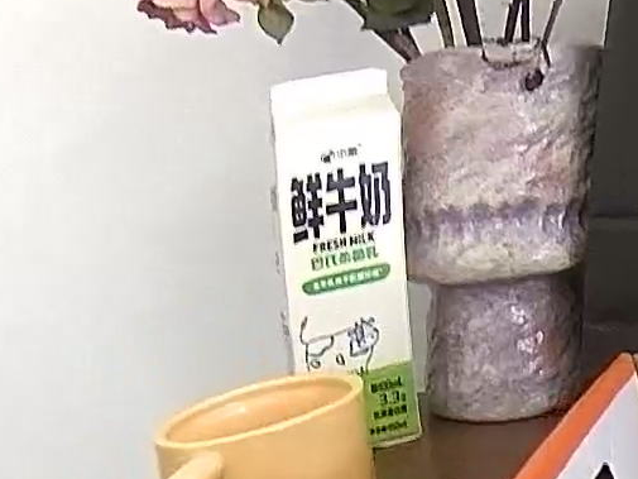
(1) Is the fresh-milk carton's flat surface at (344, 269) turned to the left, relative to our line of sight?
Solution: no
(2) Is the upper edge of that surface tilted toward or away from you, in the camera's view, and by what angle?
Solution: 3° toward
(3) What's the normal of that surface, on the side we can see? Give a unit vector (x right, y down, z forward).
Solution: x=0.12, y=0.02, z=-0.99
